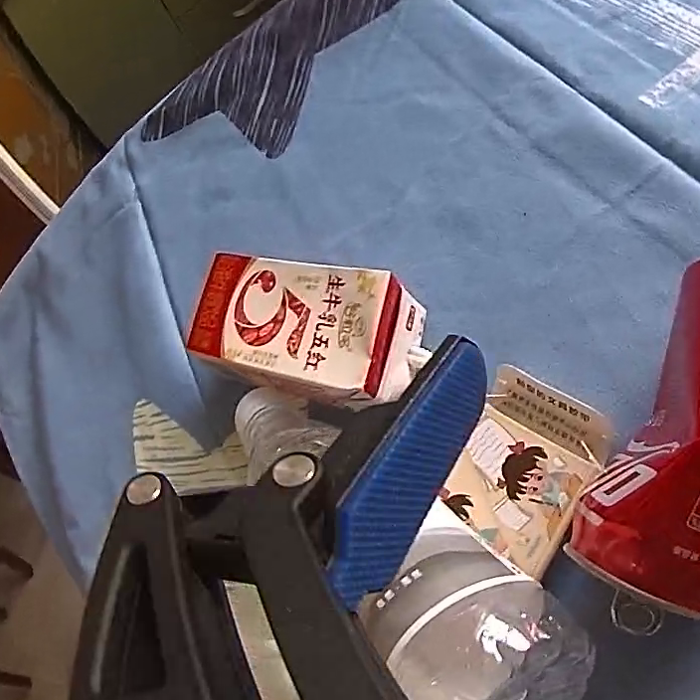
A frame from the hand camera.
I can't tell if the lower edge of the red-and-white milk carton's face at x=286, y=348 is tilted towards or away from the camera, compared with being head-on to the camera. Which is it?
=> Towards the camera.
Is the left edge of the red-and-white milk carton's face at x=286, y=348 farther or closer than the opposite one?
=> Farther.
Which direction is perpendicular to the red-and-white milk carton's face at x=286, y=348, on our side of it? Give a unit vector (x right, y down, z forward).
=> (-0.49, -0.39, -0.78)
